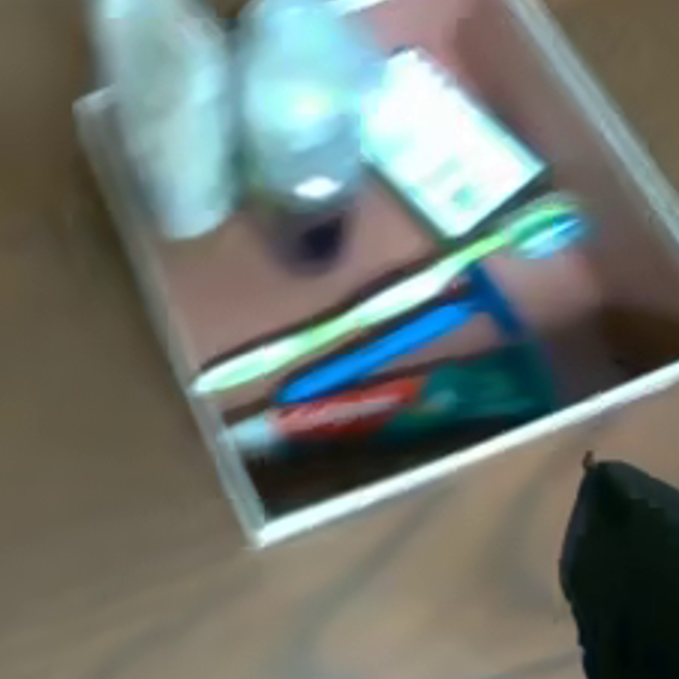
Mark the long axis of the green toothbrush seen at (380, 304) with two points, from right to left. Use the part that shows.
(577, 205) and (197, 395)
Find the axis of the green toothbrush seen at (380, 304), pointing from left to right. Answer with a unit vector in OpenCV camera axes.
(0.88, -0.46, 0.08)
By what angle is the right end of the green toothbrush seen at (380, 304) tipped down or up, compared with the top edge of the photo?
Up by 27°.
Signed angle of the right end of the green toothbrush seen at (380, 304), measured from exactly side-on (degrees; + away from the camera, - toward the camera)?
8
